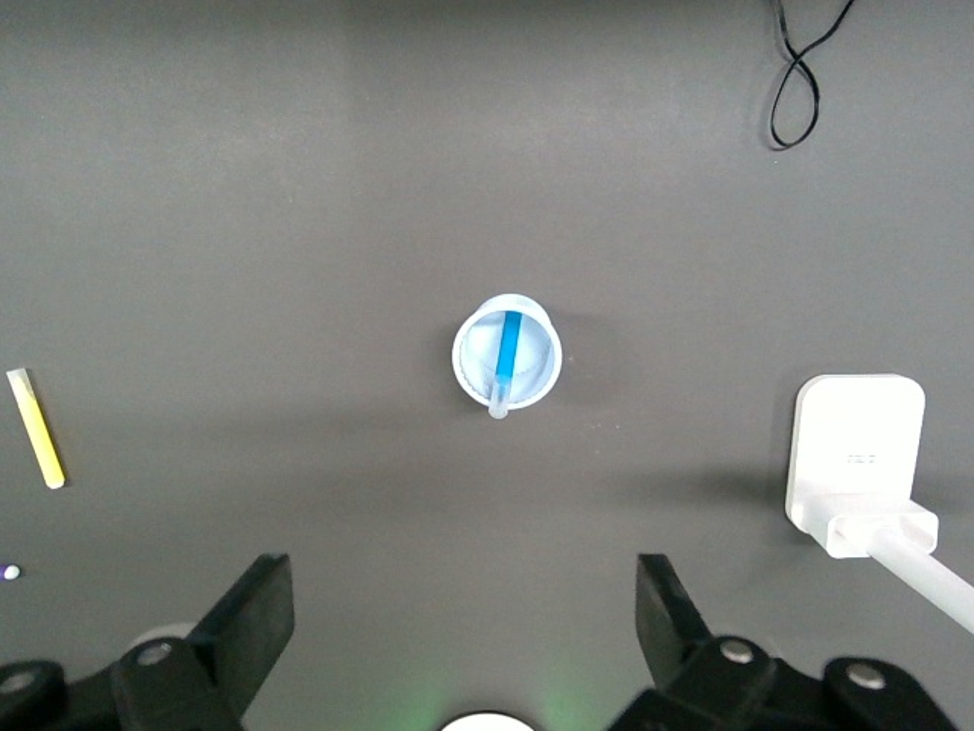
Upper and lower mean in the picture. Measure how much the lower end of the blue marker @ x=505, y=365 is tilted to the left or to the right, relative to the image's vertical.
9° left

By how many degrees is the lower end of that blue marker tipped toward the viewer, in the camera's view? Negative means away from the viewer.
3

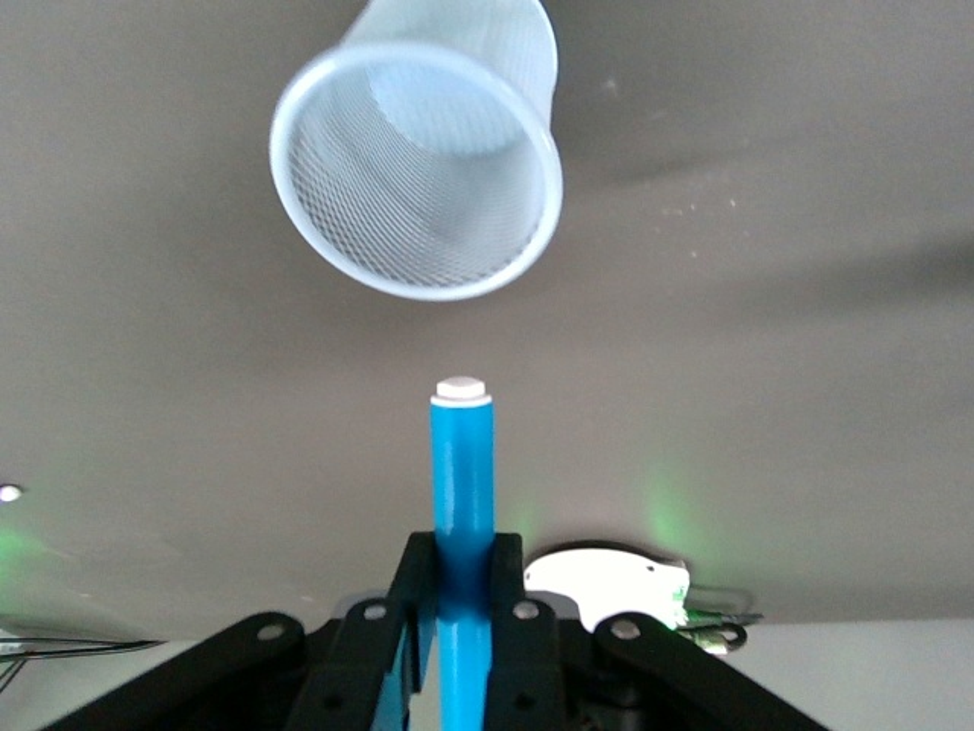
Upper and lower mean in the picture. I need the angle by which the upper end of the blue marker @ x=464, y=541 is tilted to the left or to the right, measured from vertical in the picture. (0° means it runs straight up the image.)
0°

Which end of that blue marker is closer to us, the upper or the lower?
upper

